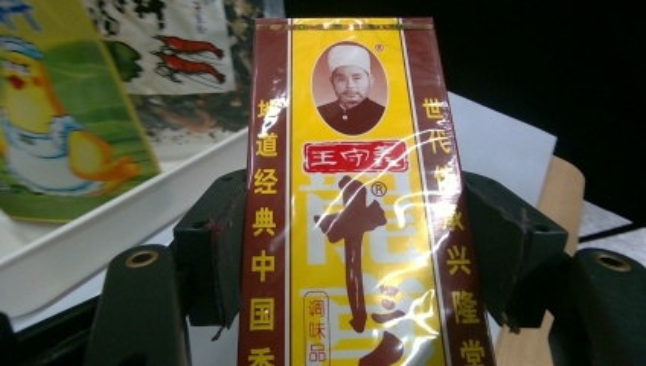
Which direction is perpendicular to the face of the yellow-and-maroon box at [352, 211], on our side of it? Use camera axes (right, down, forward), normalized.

x=0.02, y=-0.34, z=-0.94

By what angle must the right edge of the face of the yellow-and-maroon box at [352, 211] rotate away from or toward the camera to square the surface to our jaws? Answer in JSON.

{"turn": "toward", "degrees": 1}

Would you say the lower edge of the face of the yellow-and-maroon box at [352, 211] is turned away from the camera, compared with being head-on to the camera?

no

